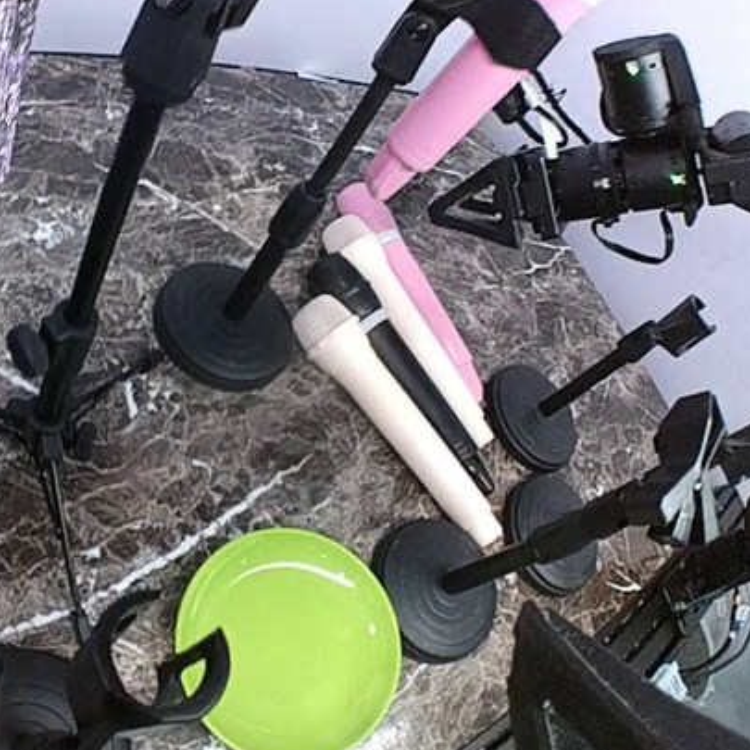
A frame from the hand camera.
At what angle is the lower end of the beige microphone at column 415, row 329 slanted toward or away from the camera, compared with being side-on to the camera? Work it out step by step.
Ends: lower column 487, row 444; upper column 340, row 217
Axis, upper to lower (right, down, forward): [0.53, 0.84, -0.09]
Result: toward by 7°
